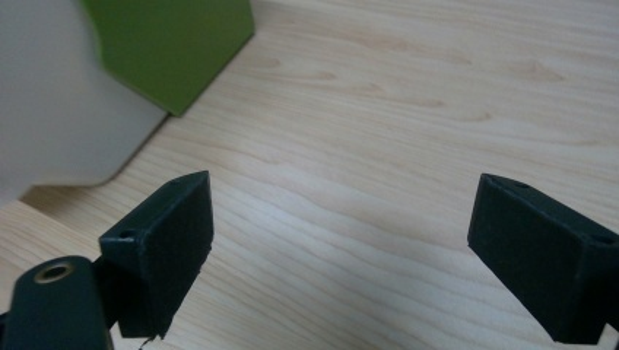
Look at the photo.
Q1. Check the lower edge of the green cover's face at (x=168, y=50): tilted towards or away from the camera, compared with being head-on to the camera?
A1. Away.

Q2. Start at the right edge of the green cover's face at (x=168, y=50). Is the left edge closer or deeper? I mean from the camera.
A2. Closer.

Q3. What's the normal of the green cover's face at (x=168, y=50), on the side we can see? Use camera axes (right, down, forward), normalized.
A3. [0.92, 0.30, -0.26]

